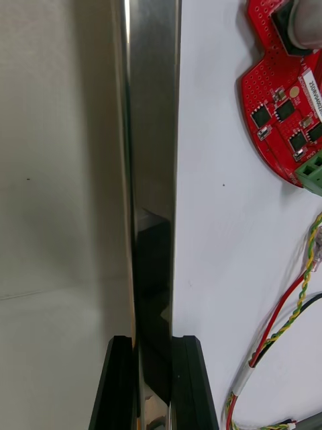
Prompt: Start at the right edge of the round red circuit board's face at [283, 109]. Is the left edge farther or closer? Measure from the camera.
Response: Closer

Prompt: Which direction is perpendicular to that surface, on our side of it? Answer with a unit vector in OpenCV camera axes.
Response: (0.31, 0.39, -0.87)

